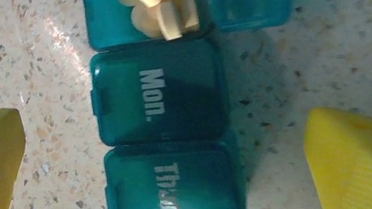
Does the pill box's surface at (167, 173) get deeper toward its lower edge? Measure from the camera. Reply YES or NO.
YES
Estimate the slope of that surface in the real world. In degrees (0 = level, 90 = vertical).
4°.
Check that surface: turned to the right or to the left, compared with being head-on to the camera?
To the left.
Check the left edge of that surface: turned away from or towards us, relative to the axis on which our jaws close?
Away from us.
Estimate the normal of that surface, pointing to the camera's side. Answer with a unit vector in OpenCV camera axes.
x=-0.18, y=0.28, z=-0.94
